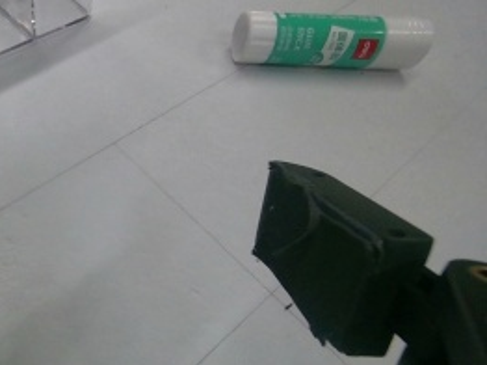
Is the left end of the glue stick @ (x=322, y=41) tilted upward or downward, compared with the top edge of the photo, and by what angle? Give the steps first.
Ends: left (x=232, y=38); right (x=431, y=43)
Result: 1° up
